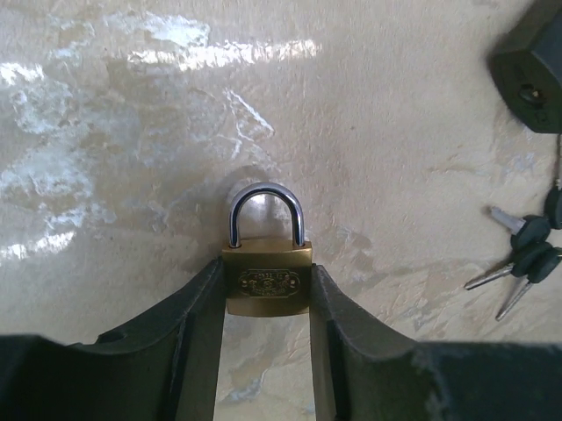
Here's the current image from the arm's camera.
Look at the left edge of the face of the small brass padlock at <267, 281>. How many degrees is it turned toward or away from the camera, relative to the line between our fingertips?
away by 2 degrees
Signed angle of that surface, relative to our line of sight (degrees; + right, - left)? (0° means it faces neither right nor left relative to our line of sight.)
-4
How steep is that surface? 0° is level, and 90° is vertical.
22 degrees
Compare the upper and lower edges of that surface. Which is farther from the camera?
lower
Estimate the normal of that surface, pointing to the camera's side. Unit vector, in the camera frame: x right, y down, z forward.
[-0.03, 0.35, -0.94]
